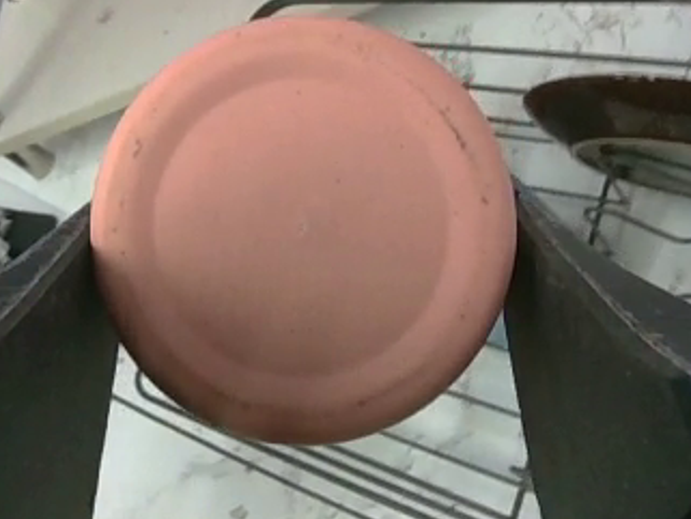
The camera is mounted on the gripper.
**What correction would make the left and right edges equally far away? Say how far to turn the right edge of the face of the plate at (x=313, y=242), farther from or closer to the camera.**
Turn it 4° farther from the camera

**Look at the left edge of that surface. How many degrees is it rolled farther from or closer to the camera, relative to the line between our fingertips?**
3° farther from the camera

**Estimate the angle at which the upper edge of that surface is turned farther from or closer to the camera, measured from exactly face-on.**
4° closer to the camera

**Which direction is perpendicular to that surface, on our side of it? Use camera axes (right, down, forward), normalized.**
x=-0.03, y=0.09, z=-1.00

